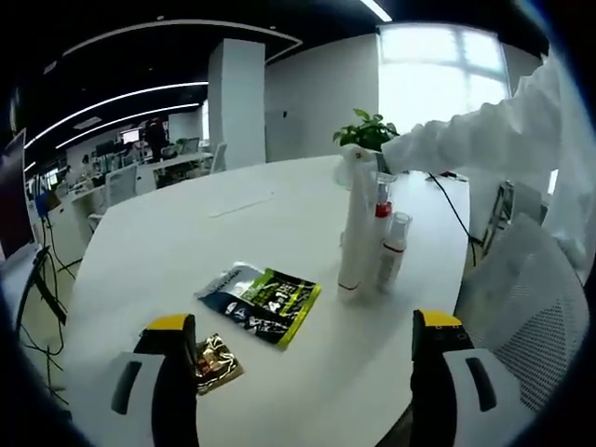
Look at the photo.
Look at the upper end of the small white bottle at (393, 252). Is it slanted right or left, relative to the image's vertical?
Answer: right
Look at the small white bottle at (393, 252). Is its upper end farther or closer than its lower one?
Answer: closer
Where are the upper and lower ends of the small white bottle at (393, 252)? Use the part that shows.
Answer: (401, 212) and (381, 292)
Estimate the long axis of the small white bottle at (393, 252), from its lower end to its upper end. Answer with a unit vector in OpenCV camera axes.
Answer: x=0.01, y=-0.92, z=-0.39
